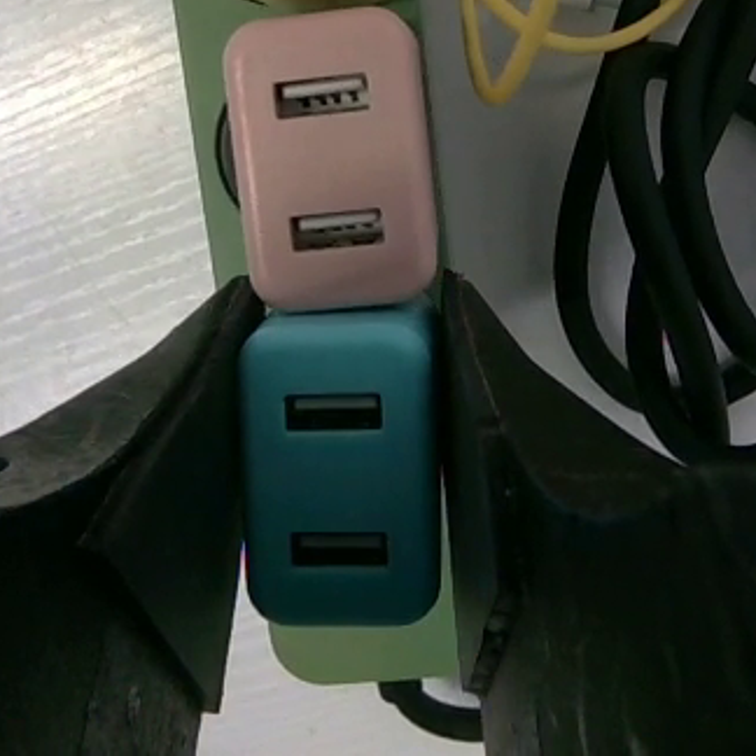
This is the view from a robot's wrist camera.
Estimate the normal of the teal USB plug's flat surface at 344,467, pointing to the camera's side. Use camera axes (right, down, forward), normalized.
[-0.05, 0.23, -0.97]
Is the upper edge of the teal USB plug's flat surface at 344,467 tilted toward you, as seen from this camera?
Yes.
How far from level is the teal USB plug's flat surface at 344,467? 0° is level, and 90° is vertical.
8°.
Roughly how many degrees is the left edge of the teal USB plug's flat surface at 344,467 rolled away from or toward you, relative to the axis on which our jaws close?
Away by 2°.
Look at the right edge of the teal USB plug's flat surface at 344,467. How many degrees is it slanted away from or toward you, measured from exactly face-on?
Toward by 5°.
